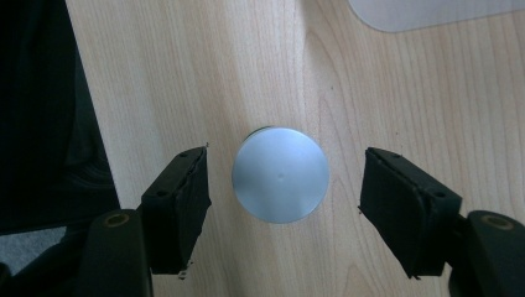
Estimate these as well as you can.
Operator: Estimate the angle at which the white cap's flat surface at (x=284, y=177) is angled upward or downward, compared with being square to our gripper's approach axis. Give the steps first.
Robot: Normal (right, down, forward): x=0.02, y=0.14, z=-0.99
Fingers: x=-0.01, y=-0.31, z=0.95
Result: Up by 10 deg.
